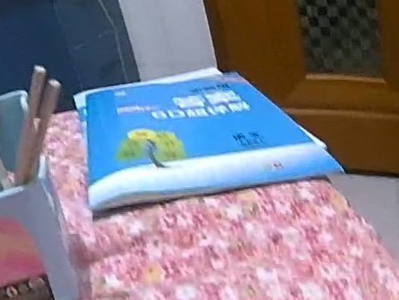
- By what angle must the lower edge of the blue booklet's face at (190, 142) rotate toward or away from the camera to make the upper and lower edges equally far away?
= Turn it 67° away from the camera.
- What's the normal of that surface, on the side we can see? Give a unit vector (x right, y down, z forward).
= [-0.06, -0.91, -0.40]
